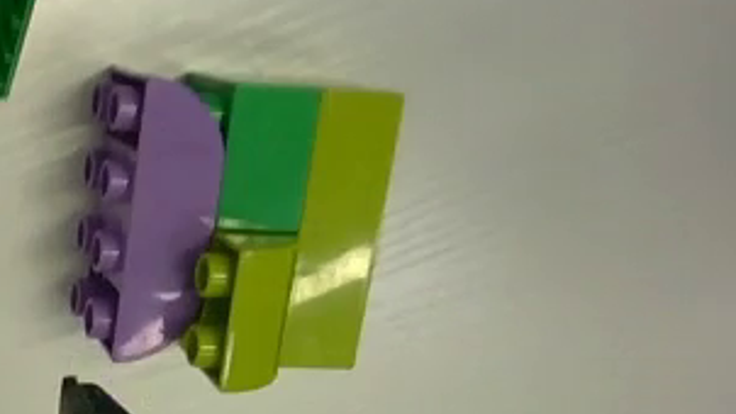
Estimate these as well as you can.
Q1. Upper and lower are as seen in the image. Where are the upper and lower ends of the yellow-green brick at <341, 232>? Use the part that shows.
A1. <363, 90> and <318, 370>

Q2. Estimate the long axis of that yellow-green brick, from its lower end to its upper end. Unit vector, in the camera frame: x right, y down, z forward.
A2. x=0.14, y=-0.98, z=-0.13

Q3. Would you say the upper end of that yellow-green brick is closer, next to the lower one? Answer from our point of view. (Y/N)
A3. Y

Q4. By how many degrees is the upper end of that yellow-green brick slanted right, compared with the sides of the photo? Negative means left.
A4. 9

